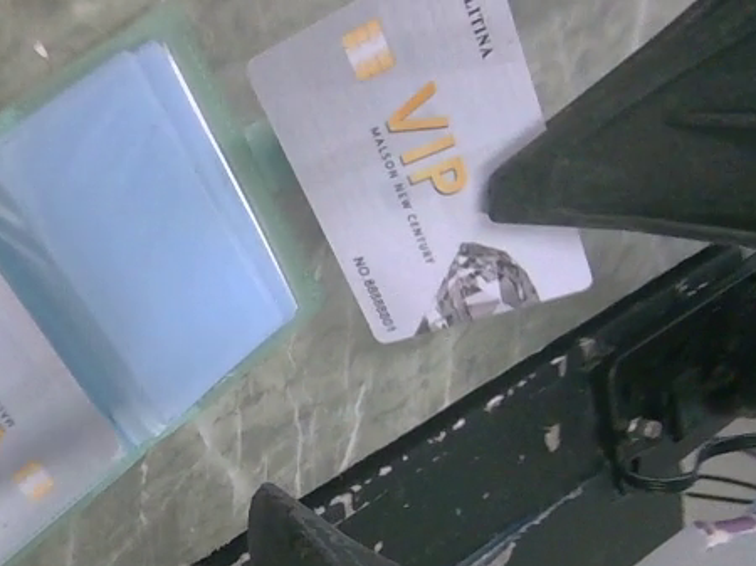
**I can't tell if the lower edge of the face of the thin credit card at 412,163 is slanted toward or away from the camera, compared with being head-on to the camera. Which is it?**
away

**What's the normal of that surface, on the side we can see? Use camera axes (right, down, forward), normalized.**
x=-0.07, y=0.50, z=-0.86

